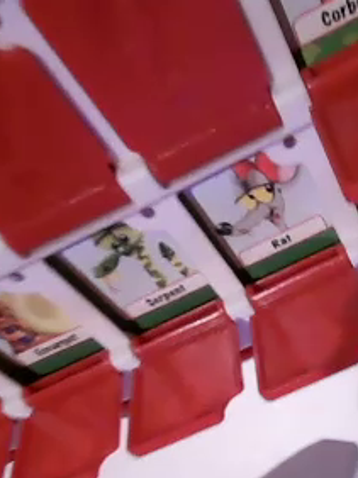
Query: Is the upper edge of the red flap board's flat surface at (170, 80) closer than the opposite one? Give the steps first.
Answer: Normal (right, down, forward): x=0.10, y=0.60, z=-0.80
Result: yes
